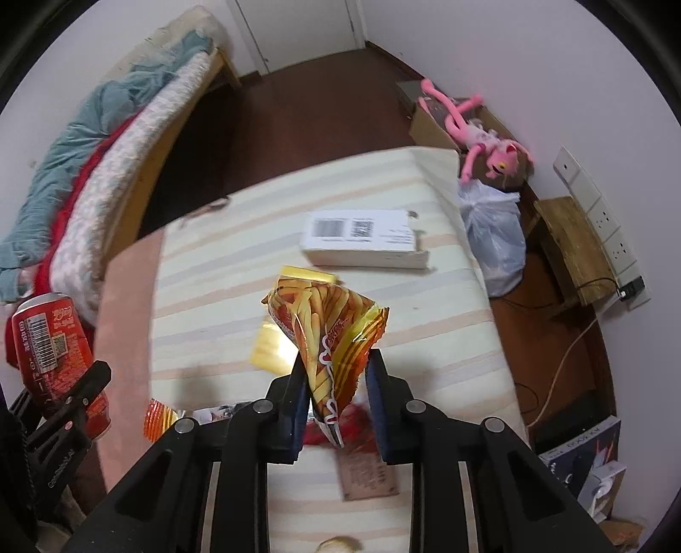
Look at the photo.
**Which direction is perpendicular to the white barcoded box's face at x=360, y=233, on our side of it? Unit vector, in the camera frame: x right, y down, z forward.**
[-0.21, -0.40, -0.89]

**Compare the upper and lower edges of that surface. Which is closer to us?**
The lower edge

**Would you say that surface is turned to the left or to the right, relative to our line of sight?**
To the left

